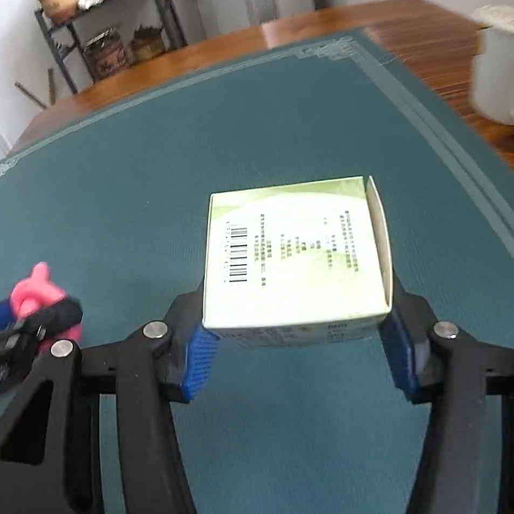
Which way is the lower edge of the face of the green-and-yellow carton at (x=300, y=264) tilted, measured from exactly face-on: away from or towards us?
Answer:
Towards.
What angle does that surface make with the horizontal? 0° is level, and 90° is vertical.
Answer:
10 degrees.
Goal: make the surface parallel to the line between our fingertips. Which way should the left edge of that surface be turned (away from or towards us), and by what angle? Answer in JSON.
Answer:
{"turn": "towards", "degrees": 7}
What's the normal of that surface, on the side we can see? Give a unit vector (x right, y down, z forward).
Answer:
[-0.22, -0.41, -0.88]
